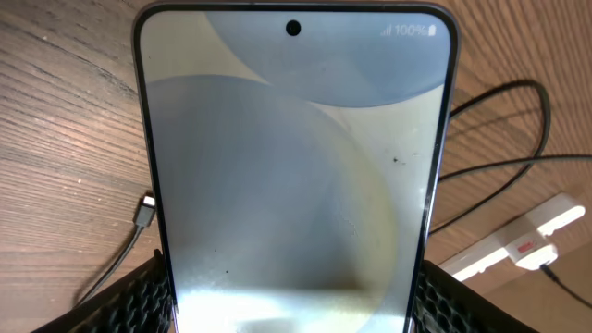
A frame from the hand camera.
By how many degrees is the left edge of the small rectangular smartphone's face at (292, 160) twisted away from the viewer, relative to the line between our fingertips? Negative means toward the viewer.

1

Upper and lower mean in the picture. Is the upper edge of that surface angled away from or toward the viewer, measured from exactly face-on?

toward

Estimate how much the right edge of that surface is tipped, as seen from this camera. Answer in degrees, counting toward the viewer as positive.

2

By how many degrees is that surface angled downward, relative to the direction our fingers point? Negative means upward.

-8

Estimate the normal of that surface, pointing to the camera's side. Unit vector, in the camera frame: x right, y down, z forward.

[-0.02, 0.32, -0.95]

